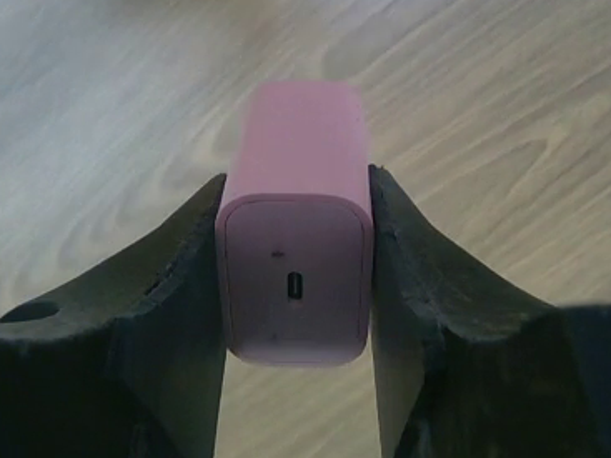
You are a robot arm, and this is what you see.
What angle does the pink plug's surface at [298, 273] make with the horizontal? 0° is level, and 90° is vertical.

13°.

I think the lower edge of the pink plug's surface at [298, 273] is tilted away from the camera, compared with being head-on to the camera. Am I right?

Yes.

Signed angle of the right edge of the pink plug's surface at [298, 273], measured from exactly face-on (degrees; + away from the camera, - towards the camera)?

-1

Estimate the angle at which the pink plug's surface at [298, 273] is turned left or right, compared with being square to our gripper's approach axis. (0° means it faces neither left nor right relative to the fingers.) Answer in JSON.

{"direction": "right", "degrees": 1}

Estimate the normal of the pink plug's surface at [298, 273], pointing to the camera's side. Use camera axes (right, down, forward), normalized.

[-0.01, 0.53, -0.85]

